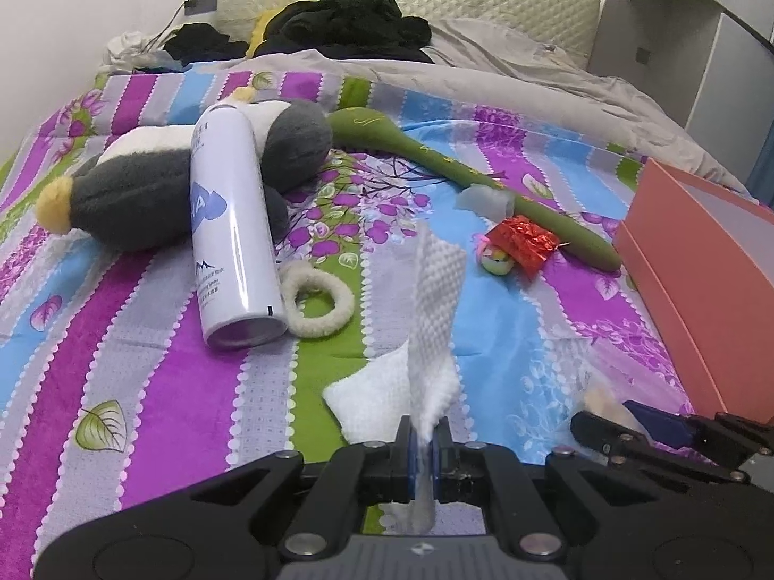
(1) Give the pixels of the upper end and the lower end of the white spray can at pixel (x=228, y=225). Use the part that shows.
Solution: (x=219, y=103) and (x=249, y=346)
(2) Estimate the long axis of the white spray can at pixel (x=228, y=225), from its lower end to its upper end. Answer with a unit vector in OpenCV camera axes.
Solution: (-0.31, -0.88, 0.36)
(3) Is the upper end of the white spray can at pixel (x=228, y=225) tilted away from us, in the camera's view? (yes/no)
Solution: yes
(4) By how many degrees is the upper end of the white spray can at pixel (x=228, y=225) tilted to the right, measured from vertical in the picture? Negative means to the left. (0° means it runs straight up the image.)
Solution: -7
